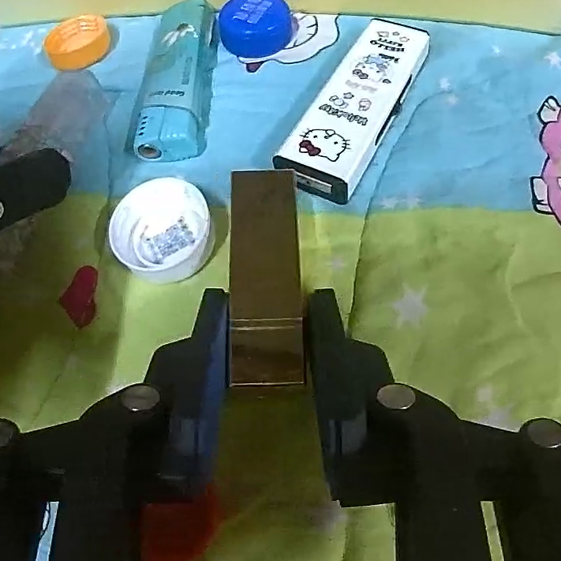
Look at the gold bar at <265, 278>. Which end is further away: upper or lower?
the upper end
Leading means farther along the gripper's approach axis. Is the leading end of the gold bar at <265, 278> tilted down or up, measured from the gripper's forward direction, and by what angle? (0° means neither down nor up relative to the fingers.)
40° up
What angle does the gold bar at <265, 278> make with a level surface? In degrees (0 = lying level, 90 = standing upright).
0°
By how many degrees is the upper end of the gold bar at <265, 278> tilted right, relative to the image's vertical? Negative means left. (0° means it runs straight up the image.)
-1
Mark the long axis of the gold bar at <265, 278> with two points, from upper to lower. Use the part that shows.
<264, 170> and <267, 386>
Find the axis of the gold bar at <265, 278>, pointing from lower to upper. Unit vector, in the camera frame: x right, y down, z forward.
x=-0.03, y=-0.92, z=0.39
